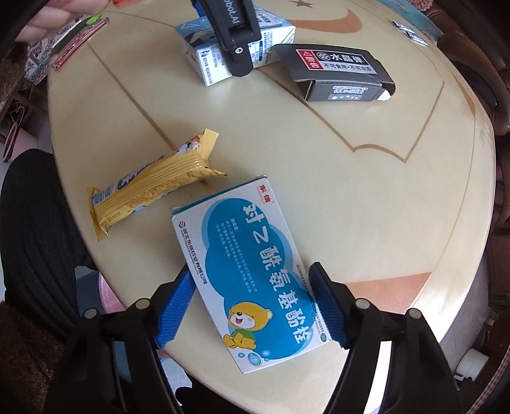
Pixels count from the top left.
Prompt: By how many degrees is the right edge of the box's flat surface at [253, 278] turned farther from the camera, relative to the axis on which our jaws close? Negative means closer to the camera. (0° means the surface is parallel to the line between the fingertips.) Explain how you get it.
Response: Normal (right, down, forward): (0.00, -0.17, -0.99)
Line between the fingertips: (1.00, 0.00, 0.01)
Result: -1

